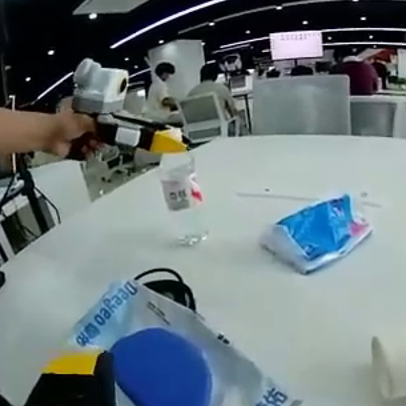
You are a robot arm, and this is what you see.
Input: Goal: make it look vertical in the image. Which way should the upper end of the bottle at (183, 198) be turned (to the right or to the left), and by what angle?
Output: turn it right by 11 degrees
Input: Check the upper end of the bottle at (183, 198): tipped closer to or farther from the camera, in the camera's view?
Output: closer
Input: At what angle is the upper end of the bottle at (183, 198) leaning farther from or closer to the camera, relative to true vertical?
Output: farther by 1 degree
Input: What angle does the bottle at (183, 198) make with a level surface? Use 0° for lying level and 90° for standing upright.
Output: 86 degrees
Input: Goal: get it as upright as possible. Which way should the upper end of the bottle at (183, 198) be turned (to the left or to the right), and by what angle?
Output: turn it left by 3 degrees
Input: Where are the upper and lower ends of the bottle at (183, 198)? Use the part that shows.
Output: (175, 152) and (192, 244)
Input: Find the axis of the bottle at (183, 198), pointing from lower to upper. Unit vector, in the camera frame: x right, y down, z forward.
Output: x=-0.16, y=-0.92, z=-0.34
